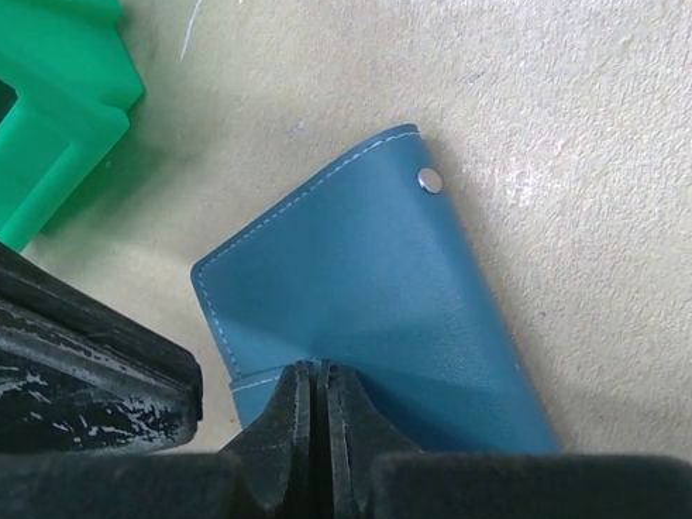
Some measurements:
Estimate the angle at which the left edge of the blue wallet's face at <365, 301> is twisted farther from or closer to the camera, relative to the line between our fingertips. 35 degrees farther from the camera.
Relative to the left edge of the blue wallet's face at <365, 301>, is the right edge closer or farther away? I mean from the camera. Closer.
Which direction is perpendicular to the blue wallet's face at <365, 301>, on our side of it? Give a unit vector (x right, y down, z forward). (-0.55, 0.06, -0.83)
